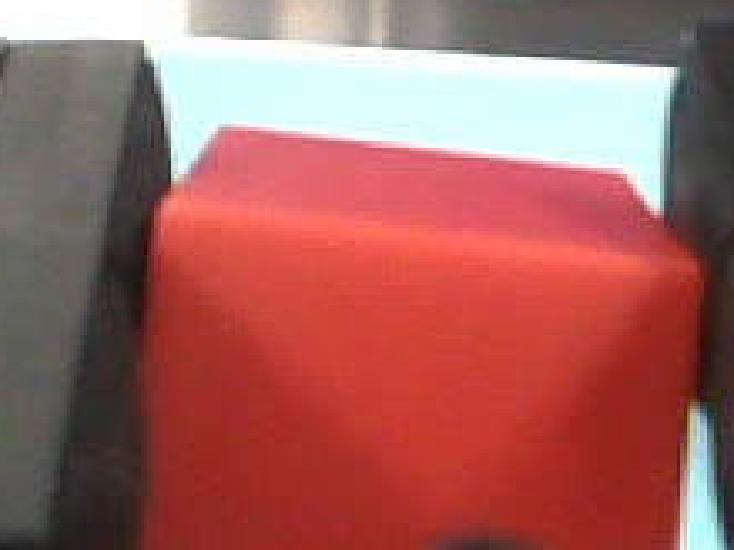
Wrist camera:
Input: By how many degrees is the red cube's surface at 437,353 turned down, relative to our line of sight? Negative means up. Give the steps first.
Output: Normal (right, down, forward): x=-0.04, y=0.42, z=-0.91
Result: 27
